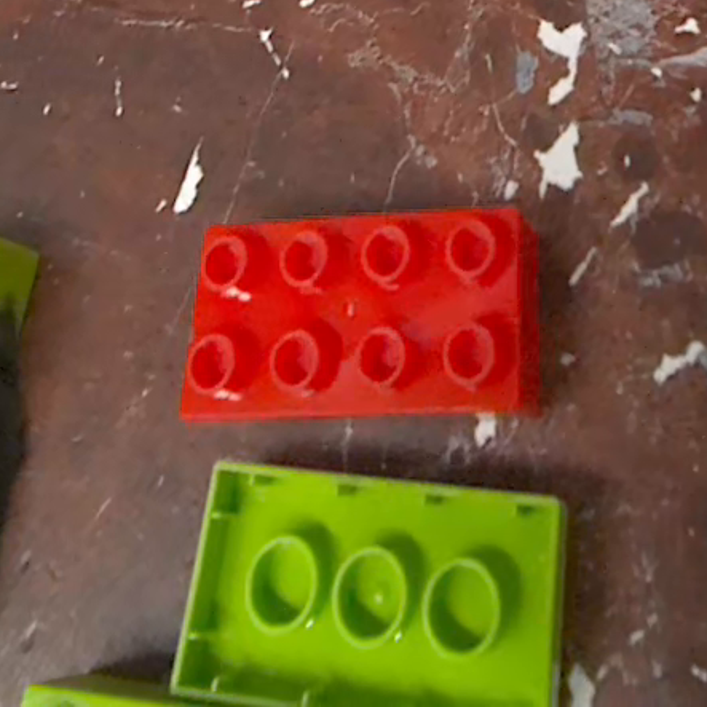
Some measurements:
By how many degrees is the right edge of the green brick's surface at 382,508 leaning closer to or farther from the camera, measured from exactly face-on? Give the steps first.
Normal (right, down, forward): (-0.36, -0.11, -0.93)
Result: 20° closer
